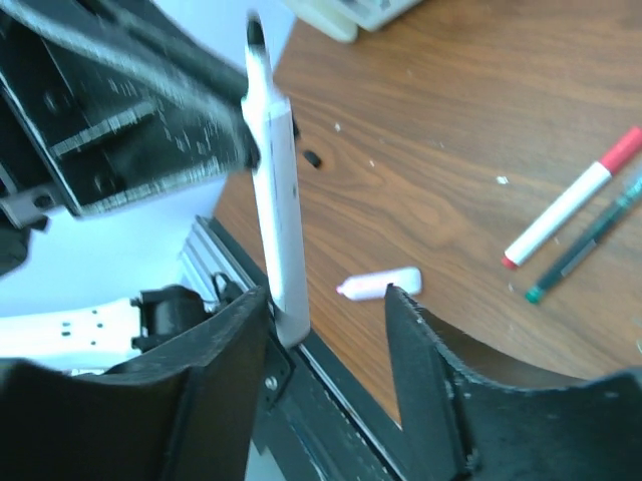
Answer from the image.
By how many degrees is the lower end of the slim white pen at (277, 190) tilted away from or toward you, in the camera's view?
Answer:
30° away
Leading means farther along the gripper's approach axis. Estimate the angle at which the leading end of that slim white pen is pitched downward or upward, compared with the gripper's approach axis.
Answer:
74° up
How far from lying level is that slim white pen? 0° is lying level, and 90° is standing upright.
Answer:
35°
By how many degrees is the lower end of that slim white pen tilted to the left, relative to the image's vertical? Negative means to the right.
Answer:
-7
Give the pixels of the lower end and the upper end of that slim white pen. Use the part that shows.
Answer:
(297, 345) and (254, 16)
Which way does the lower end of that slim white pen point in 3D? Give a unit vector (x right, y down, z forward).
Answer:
(0.06, 0.83, 0.55)
